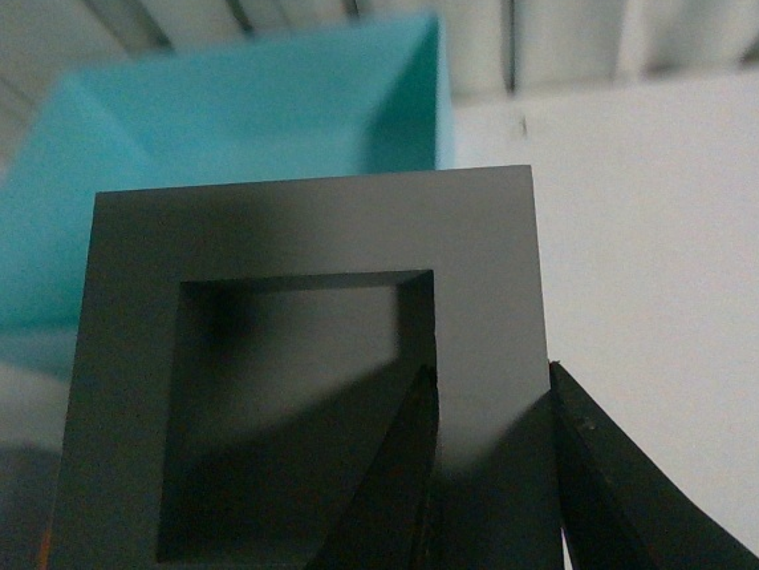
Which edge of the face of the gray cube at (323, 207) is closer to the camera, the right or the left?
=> Right
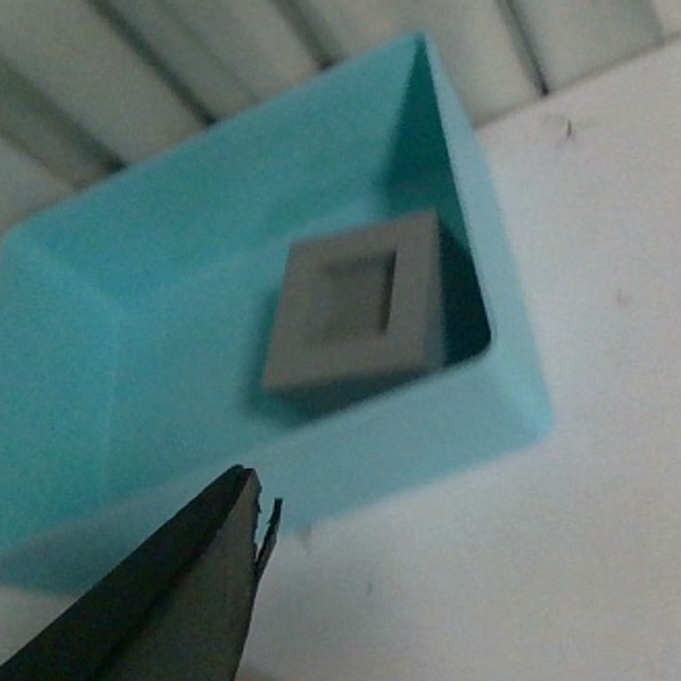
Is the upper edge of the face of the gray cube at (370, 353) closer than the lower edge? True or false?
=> False
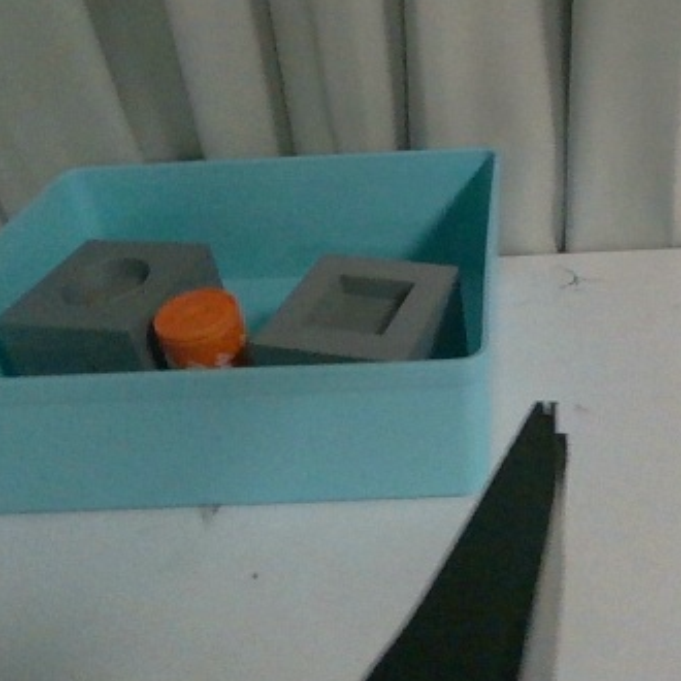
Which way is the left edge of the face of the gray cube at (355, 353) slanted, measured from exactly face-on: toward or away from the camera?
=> Away
